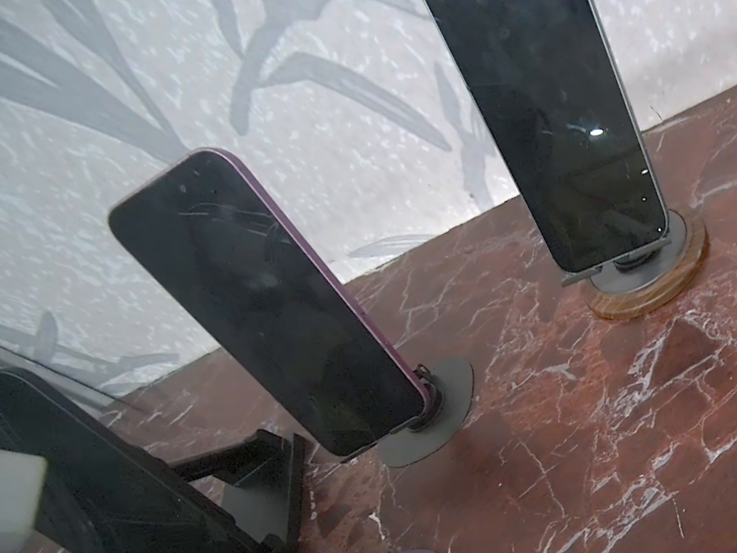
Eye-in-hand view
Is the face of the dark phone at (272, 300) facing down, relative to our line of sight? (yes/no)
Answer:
yes
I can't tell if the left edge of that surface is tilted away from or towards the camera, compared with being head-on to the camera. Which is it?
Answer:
away from the camera
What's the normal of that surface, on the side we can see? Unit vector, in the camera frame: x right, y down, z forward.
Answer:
(-0.38, 0.22, -0.90)
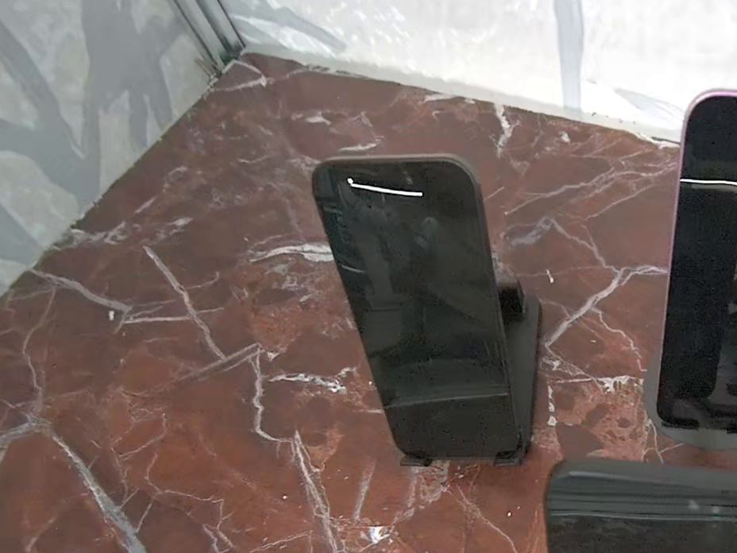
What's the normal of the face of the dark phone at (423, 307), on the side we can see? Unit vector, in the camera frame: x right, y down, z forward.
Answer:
(-0.36, 0.39, -0.84)
